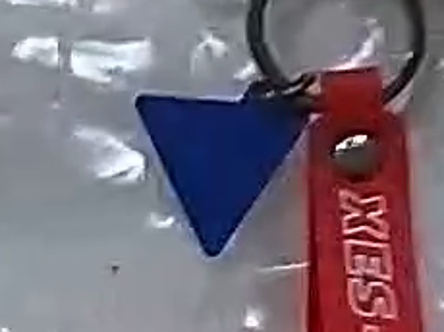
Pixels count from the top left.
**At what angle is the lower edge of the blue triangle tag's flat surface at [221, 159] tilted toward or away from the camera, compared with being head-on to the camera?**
1° away

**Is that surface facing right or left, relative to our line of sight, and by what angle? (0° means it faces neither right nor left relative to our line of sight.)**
5° left

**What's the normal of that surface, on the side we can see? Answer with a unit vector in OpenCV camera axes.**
x=-0.09, y=0.02, z=-1.00

